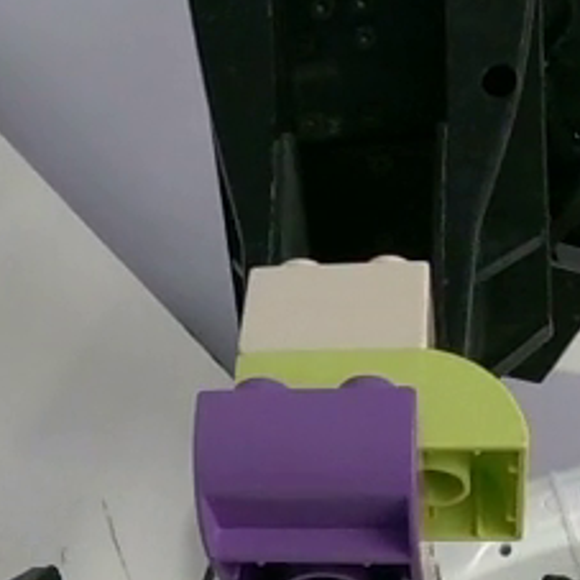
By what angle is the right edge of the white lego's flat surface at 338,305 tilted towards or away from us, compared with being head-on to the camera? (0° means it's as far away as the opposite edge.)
7 degrees towards.
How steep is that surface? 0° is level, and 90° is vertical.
57 degrees.
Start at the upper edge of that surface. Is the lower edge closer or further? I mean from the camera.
Closer.
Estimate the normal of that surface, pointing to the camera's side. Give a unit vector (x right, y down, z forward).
(-0.12, -0.69, -0.72)
